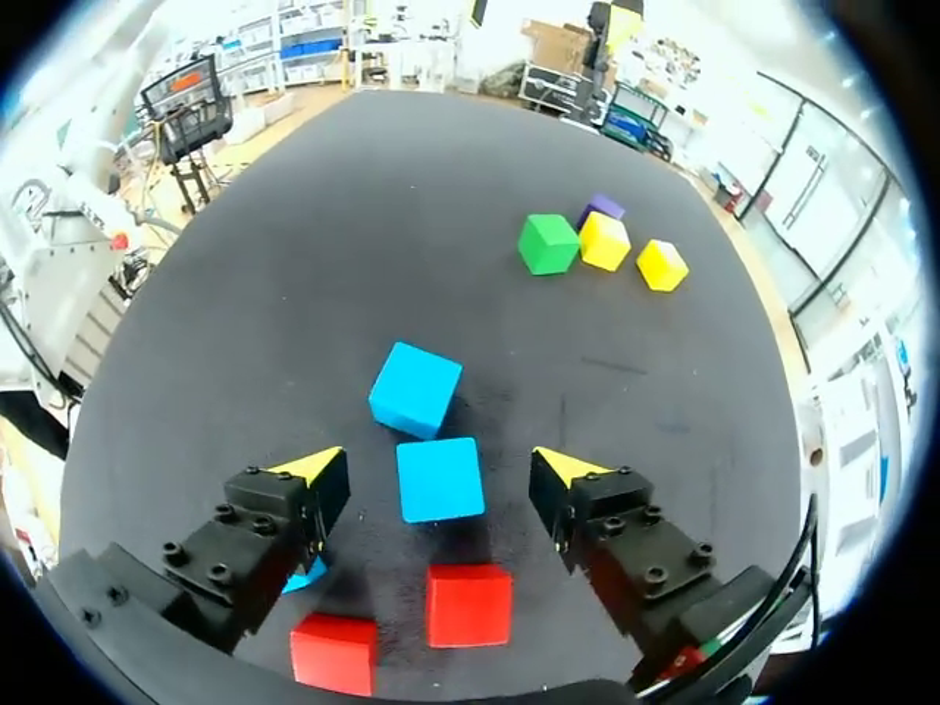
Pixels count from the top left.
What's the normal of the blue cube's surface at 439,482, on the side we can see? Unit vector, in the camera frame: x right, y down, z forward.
[0.15, -0.47, -0.87]
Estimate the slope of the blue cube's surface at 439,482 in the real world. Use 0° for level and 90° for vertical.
1°
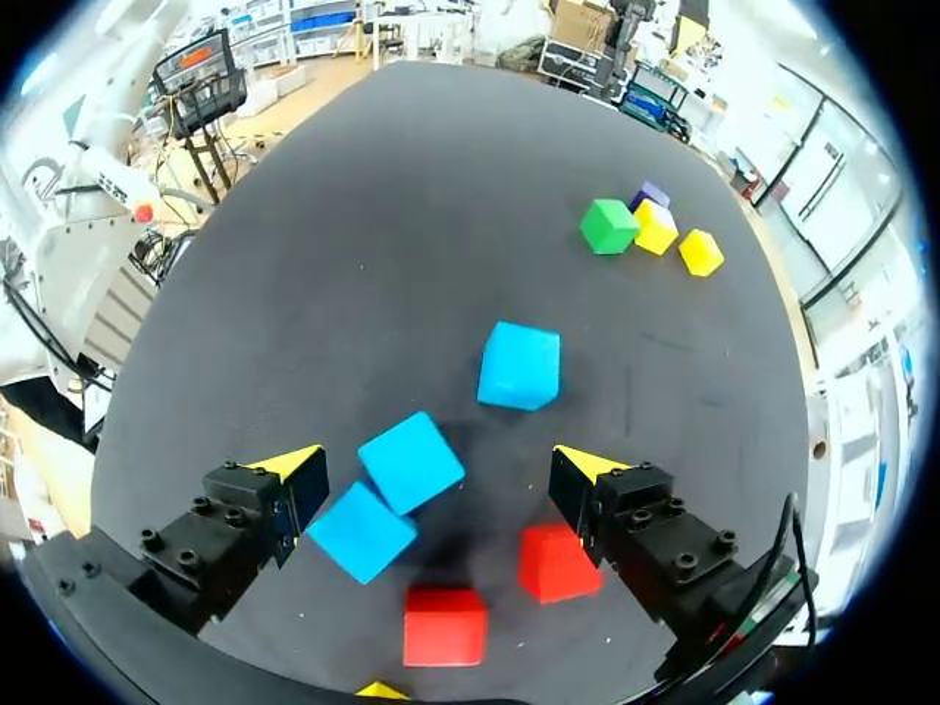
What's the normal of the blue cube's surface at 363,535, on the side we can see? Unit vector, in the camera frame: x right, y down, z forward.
[0.12, -0.36, -0.92]
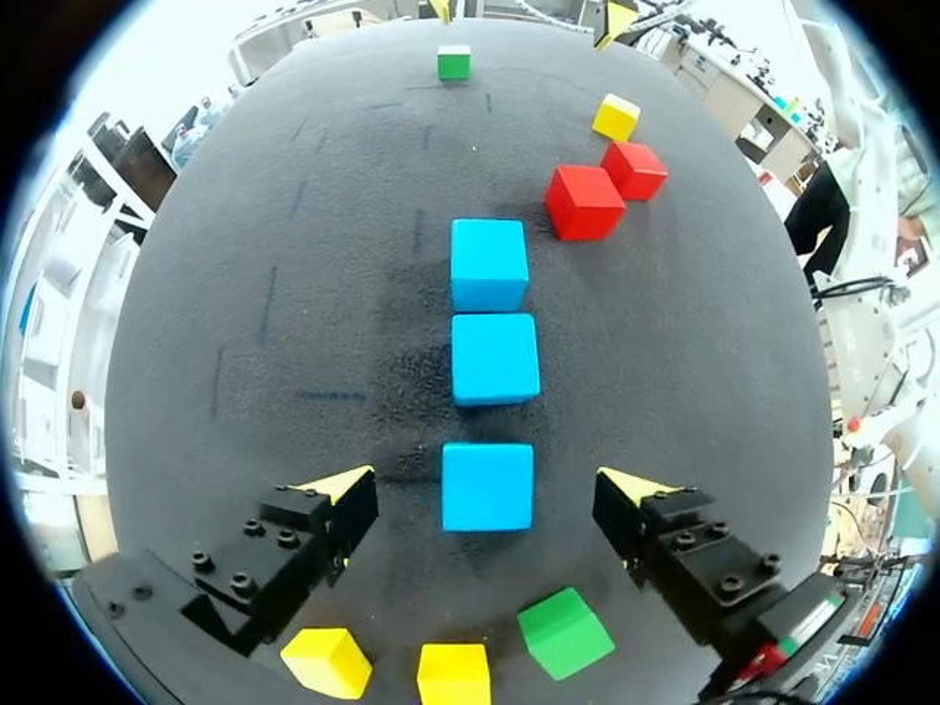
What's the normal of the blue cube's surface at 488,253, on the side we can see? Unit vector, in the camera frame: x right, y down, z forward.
[0.03, -0.26, -0.96]
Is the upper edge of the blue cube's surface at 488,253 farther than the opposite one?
Yep
